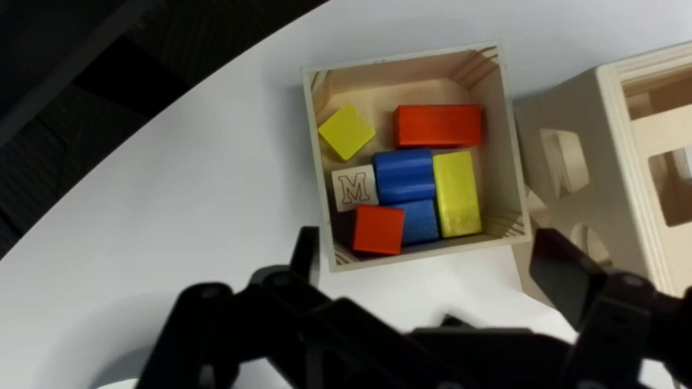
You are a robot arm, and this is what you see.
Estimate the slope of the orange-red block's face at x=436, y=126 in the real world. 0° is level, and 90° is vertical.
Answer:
5 degrees.
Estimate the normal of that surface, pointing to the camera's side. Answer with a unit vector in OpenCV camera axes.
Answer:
x=0.03, y=0.06, z=-1.00
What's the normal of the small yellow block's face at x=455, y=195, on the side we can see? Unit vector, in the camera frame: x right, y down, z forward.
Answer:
x=0.05, y=-0.03, z=-1.00
